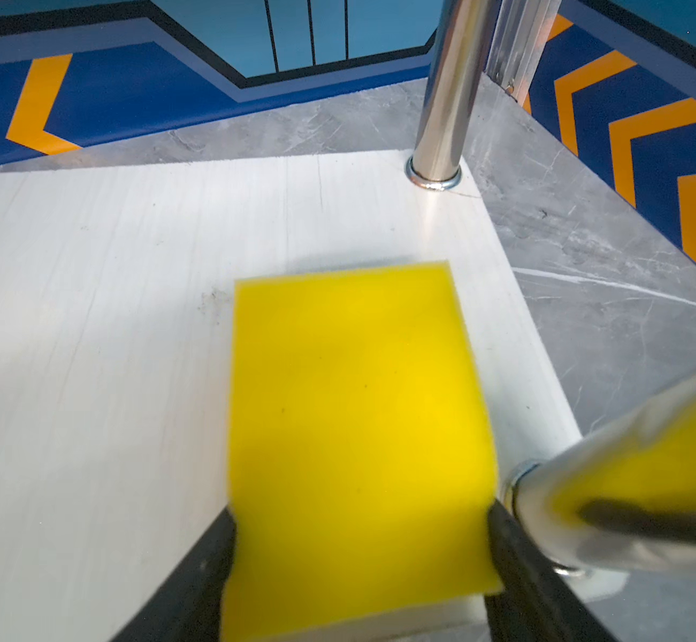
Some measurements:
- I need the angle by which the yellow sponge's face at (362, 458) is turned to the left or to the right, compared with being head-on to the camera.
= 2° right
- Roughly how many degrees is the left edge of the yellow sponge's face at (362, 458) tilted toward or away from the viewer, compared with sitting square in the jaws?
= 2° toward
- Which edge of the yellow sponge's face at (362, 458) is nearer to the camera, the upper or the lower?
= lower
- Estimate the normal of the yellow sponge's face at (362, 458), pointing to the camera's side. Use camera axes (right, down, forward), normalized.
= x=-0.01, y=-0.48, z=-0.88
